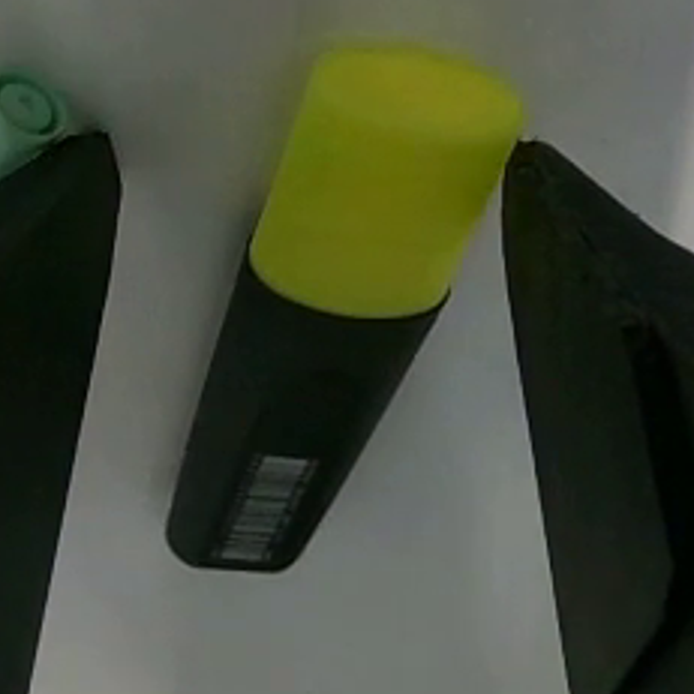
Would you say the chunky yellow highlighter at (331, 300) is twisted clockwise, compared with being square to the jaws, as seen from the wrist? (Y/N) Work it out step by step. Ends: upper (432, 47); lower (221, 577)
Axis, lower to upper (right, down, forward): [0.27, -0.62, -0.73]
Fingers: [-0.01, -0.91, 0.42]
Result: Y
